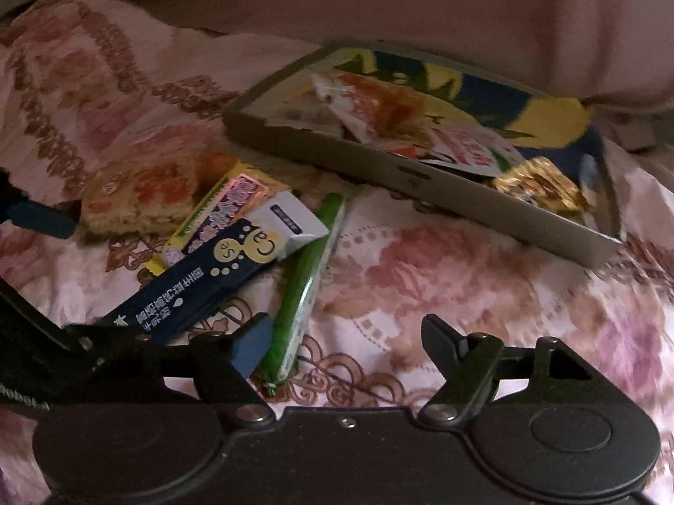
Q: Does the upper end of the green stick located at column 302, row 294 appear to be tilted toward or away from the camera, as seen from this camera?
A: Away
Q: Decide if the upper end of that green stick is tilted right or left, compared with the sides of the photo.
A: Right
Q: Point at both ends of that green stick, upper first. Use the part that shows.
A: column 338, row 193 and column 268, row 396
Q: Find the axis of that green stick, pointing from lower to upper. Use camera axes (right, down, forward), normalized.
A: (0.23, -0.76, 0.61)
